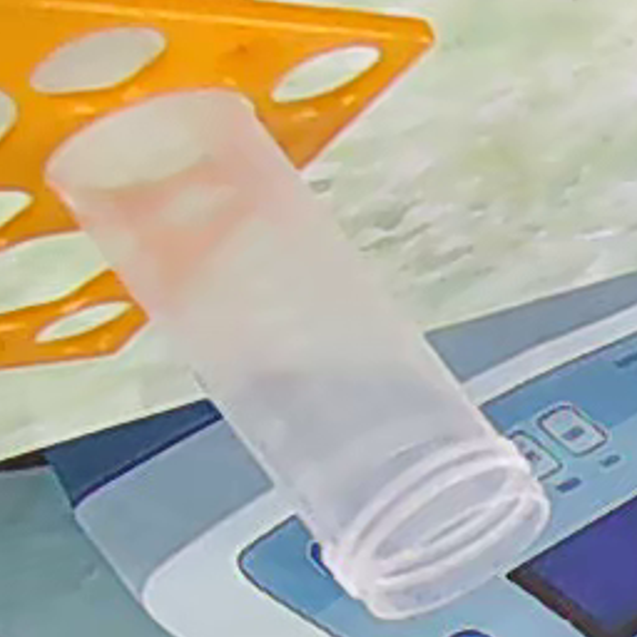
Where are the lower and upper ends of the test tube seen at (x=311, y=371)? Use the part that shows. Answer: (x=476, y=588) and (x=114, y=111)
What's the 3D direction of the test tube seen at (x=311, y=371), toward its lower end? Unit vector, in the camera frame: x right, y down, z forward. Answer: [0.51, 0.73, -0.46]
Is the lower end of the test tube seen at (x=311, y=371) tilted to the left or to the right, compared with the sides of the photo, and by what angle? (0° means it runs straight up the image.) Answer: to the right by 37 degrees
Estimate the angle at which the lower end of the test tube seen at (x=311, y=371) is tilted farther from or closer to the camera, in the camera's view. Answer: closer to the camera by 27 degrees
